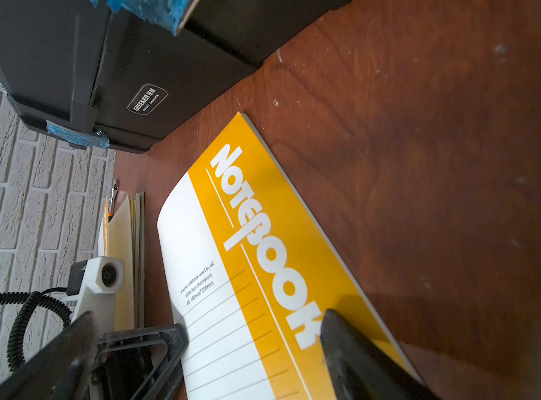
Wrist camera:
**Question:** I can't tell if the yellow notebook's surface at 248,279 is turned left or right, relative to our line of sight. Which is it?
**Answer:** left

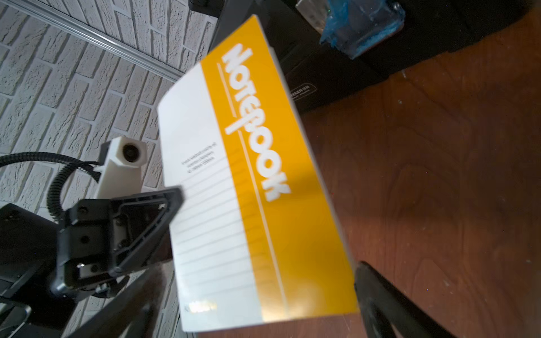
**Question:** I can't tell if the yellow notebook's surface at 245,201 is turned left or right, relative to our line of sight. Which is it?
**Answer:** left

